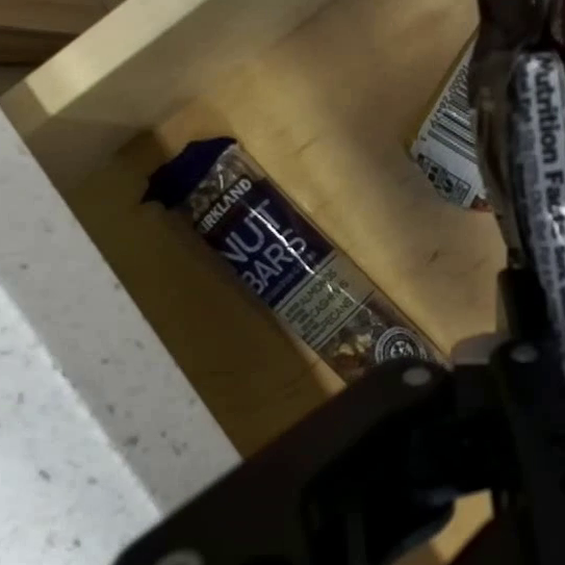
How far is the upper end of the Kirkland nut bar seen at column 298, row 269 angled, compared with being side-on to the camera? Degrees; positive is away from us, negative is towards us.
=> 3
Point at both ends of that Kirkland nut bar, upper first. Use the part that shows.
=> column 183, row 145 and column 409, row 387
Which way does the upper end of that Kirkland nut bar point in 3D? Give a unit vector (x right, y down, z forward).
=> (-0.68, -0.73, 0.05)
